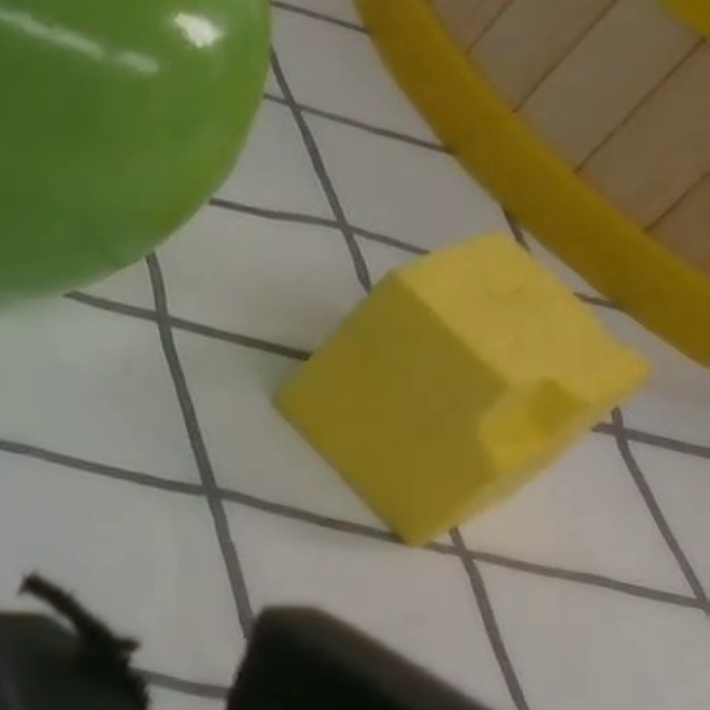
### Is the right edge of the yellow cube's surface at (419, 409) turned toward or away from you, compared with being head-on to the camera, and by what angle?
toward me by 29 degrees

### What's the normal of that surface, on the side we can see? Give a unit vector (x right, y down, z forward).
[-0.49, 0.26, -0.83]

